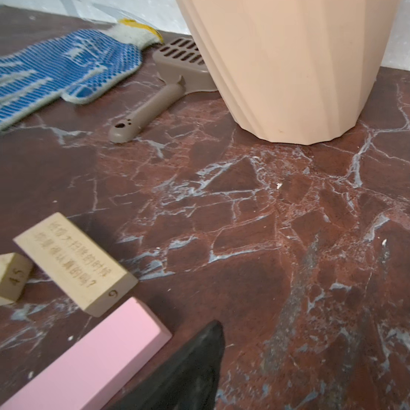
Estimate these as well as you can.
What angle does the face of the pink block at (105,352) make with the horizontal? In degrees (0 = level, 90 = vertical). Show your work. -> Normal (right, down, forward): x=-0.29, y=-0.59, z=-0.75
Up: x=-0.30, y=-0.59, z=-0.75
Result: 1 deg.
